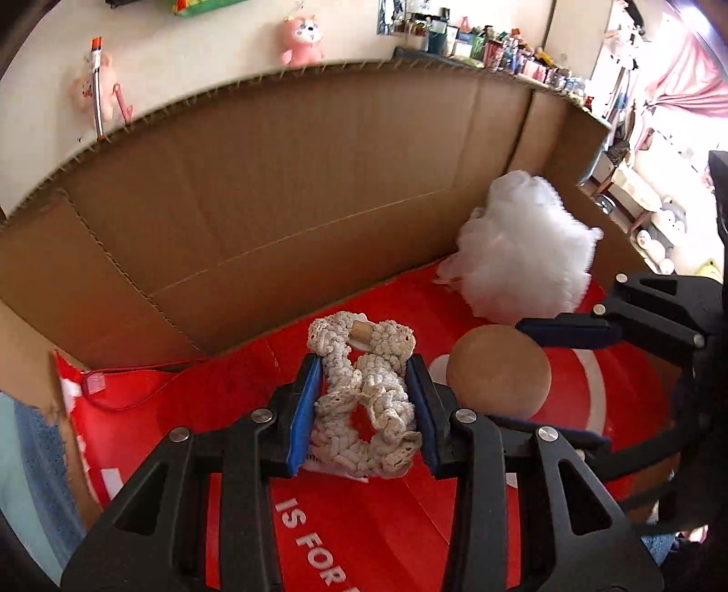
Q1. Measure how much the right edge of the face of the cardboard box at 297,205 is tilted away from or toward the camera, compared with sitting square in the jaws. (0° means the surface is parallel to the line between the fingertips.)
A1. 29° away

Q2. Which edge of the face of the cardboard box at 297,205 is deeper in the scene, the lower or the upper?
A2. lower

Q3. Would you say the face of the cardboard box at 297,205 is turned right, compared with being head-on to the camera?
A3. yes

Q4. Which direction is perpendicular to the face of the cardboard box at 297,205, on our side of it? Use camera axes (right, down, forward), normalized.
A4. (0.49, 0.74, -0.46)

